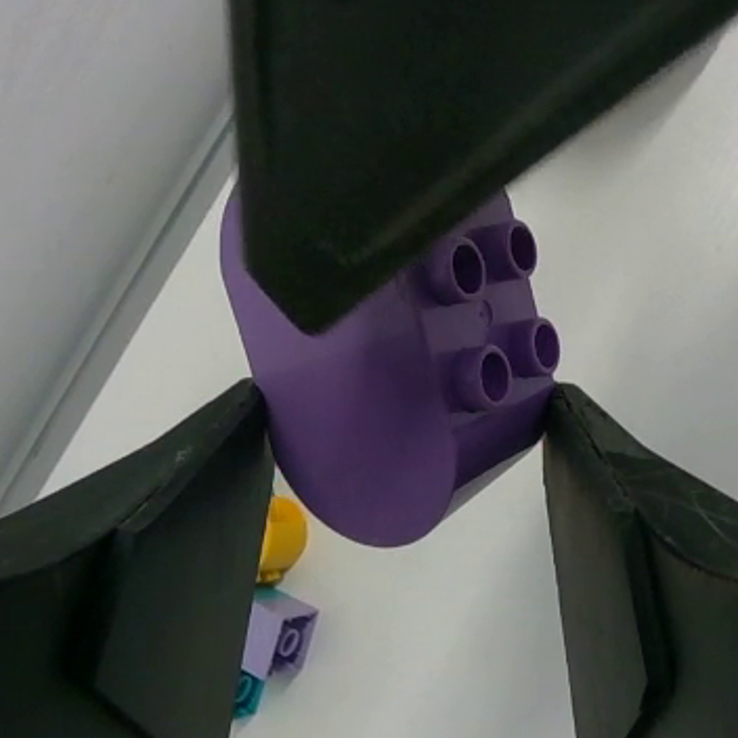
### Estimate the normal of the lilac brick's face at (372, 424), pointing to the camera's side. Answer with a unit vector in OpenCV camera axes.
(-0.60, 0.35, -0.72)

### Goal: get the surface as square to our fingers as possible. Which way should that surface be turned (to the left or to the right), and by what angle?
turn it 36 degrees right

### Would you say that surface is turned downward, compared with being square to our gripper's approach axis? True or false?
false

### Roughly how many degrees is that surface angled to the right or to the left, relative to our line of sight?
40 degrees left

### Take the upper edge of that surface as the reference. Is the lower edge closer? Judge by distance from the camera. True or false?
false

